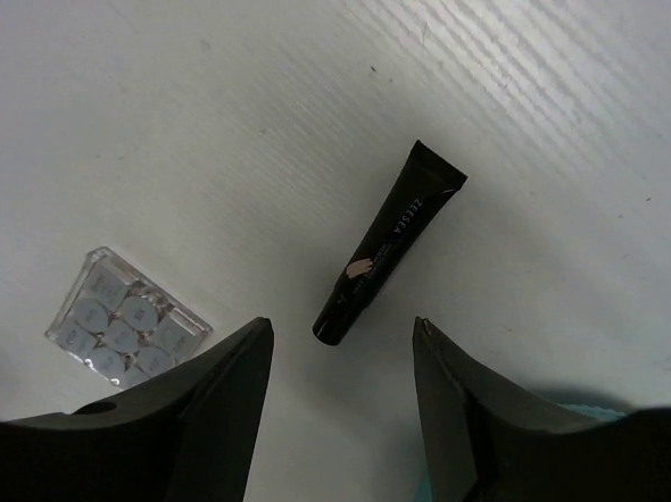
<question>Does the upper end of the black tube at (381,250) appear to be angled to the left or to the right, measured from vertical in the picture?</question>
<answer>to the right</answer>
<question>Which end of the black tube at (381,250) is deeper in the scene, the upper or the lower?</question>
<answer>the lower end</answer>
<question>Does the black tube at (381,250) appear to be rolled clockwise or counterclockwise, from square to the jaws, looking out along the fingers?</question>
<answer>clockwise</answer>
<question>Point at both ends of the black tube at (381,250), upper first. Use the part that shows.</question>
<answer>(444,157) and (320,340)</answer>
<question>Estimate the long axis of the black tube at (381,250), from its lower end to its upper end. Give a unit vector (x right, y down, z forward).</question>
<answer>(0.49, -0.79, -0.36)</answer>
